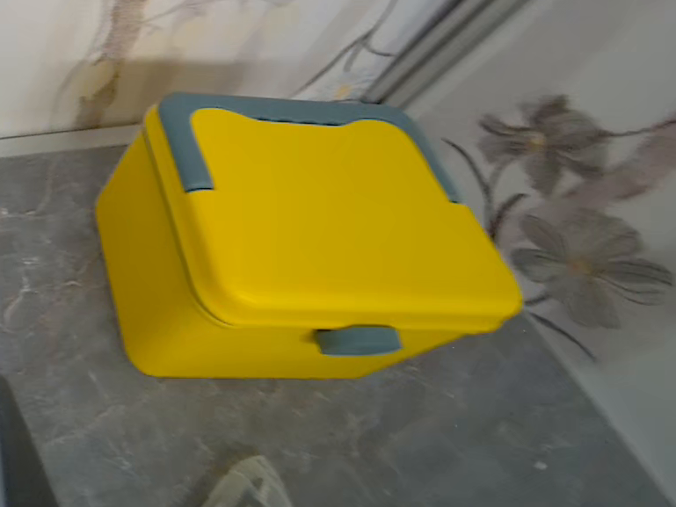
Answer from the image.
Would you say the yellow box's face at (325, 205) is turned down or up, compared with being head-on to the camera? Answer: up
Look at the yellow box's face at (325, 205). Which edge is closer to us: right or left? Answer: the left edge
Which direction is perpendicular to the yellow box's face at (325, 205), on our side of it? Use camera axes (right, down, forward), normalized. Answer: (0.58, -0.46, -0.68)
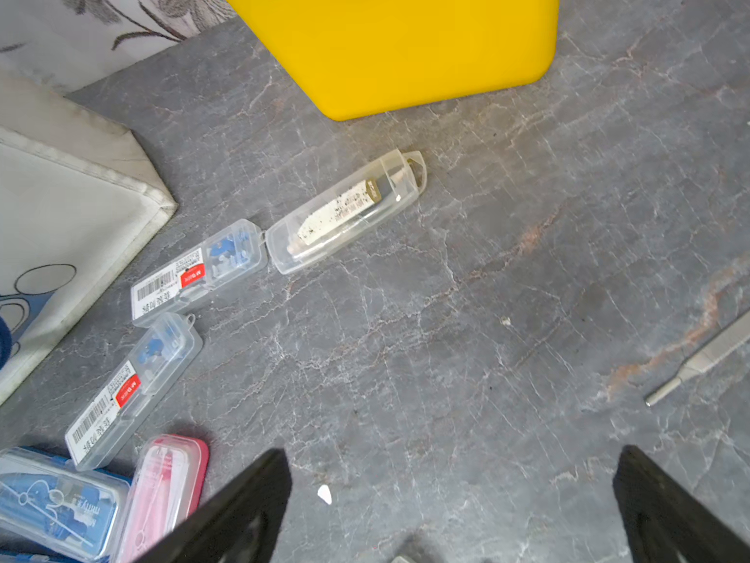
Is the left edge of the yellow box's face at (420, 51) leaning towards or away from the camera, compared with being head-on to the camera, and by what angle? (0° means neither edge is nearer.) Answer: towards the camera by 3 deg
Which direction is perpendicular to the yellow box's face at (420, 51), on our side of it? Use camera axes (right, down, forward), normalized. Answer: (0.03, 0.98, -0.19)
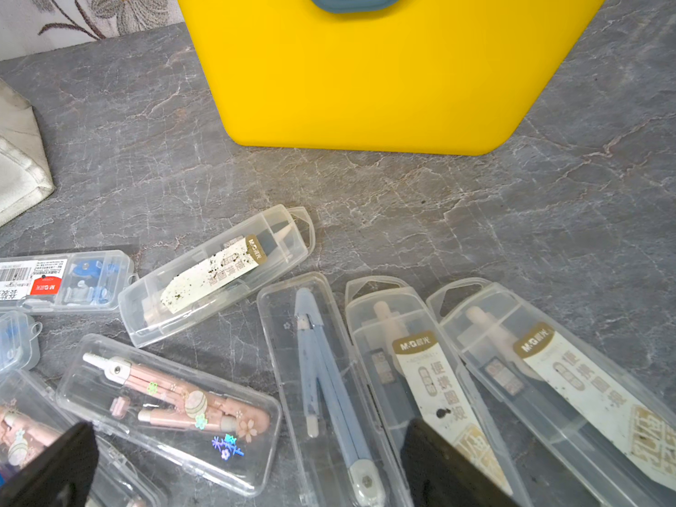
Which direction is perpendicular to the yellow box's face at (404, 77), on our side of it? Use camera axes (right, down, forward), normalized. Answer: (-0.08, 0.91, -0.40)
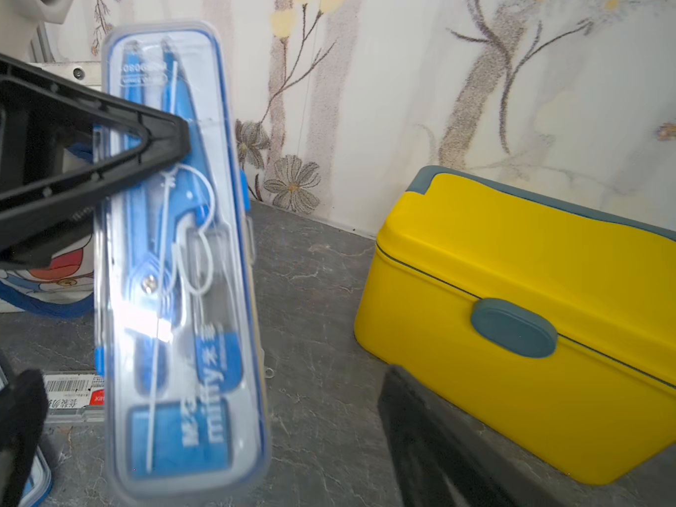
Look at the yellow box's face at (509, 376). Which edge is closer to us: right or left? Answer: the right edge
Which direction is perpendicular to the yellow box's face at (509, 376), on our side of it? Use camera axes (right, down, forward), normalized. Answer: (-0.38, 0.53, -0.76)
